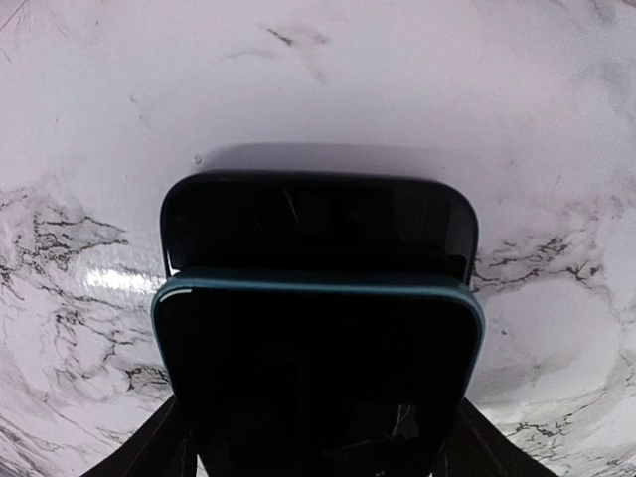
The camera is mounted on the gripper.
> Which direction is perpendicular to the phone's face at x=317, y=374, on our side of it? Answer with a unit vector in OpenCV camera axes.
[-0.03, 0.34, -0.94]
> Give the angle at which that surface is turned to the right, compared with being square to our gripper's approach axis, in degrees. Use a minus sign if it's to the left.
-3
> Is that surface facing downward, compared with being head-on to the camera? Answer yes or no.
Yes
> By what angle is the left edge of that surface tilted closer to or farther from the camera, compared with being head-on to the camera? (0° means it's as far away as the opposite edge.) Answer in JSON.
{"direction": "farther", "degrees": 3}
